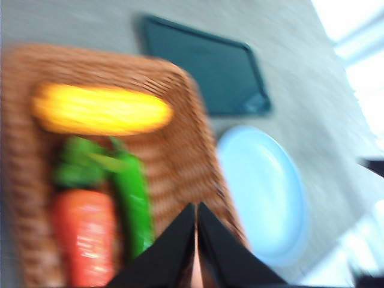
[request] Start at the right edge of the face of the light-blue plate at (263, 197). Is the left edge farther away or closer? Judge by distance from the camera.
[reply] closer
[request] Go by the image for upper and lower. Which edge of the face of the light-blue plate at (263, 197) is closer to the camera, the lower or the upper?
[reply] lower
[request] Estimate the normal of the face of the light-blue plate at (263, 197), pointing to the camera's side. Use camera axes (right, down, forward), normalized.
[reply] x=0.58, y=-0.36, z=-0.73
